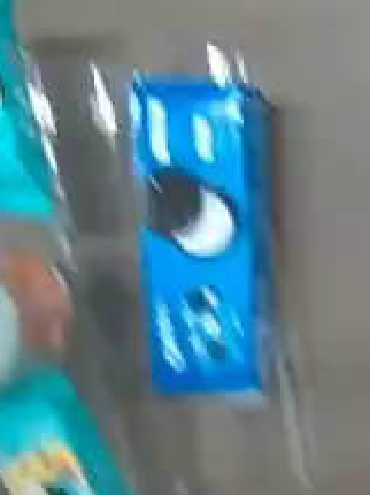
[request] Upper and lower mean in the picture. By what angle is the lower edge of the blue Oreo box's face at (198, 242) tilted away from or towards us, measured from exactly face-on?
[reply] 5° away from us
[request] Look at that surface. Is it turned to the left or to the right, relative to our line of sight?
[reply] to the left
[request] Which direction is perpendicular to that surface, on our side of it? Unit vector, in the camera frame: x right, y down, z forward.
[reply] (-0.36, 0.08, -0.93)
